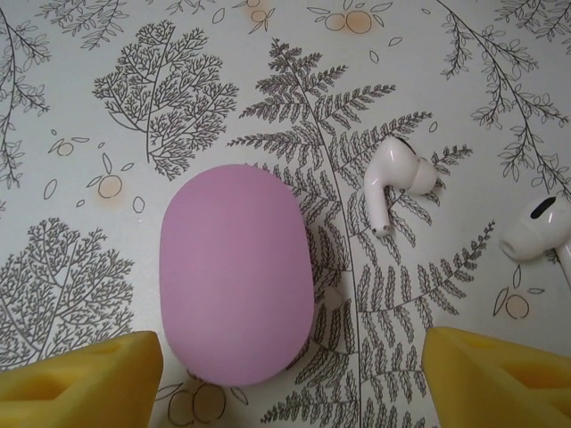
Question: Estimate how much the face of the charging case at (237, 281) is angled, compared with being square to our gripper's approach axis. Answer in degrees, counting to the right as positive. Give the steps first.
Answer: Normal (right, down, forward): x=-0.01, y=-0.32, z=-0.95
Fingers: x=0.00, y=-0.42, z=0.91
Result: 0

